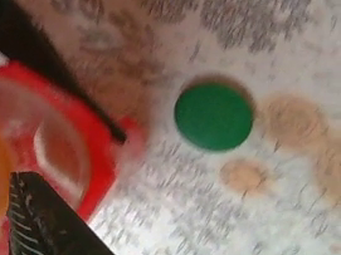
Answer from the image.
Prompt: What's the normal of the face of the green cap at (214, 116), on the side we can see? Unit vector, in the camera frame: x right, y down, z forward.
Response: x=-0.09, y=-0.02, z=-1.00

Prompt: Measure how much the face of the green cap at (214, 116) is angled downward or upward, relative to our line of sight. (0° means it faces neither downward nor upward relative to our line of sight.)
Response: Up by 3°.

